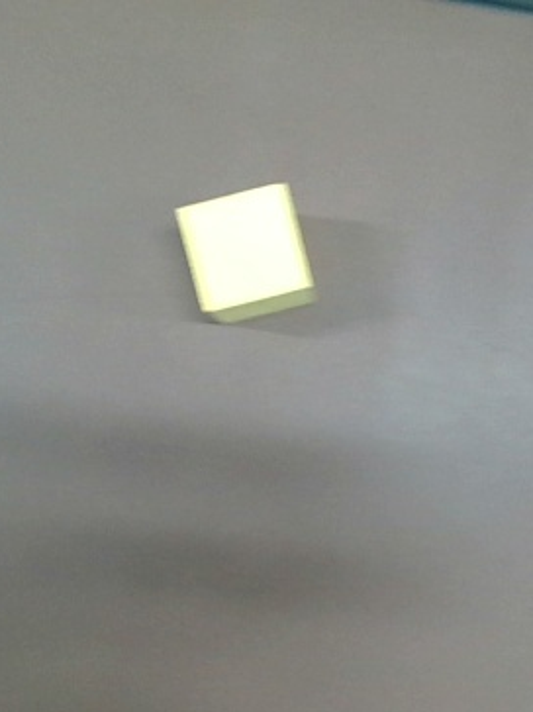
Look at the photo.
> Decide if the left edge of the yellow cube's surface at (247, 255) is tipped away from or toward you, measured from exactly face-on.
Away from me
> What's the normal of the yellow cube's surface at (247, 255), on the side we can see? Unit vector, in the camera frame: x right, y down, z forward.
x=-0.13, y=-0.06, z=-0.99
